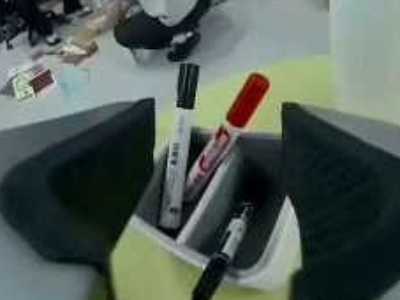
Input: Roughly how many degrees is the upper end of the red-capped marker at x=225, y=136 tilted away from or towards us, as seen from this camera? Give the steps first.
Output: Ends: upper x=262, y=75; lower x=182, y=199
Axis, lower to upper (right, down, forward): x=0.41, y=-0.65, z=-0.64
Result: 37 degrees towards us
